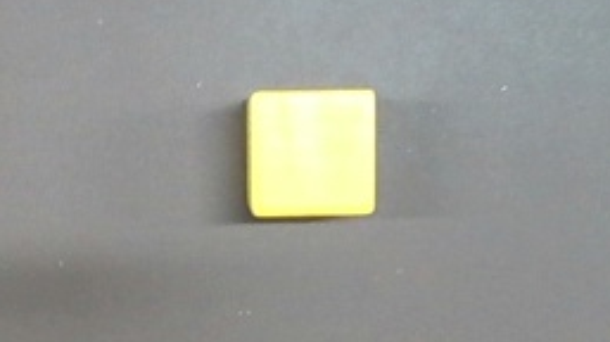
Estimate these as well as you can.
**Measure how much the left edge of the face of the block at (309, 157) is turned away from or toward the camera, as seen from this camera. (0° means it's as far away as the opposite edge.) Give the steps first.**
Normal (right, down, forward): x=0.06, y=0.10, z=-0.99
Result: 4 degrees toward.

